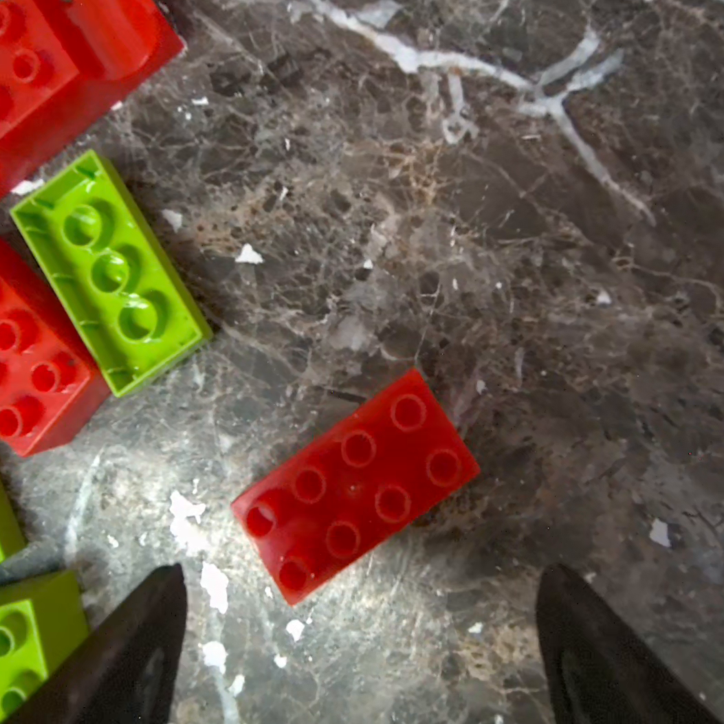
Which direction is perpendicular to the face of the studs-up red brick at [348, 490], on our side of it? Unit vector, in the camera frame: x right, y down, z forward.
[-0.05, 0.04, -1.00]
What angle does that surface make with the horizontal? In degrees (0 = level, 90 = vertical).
1°.
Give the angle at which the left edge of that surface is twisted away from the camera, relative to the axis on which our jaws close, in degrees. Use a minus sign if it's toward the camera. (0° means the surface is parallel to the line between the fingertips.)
4
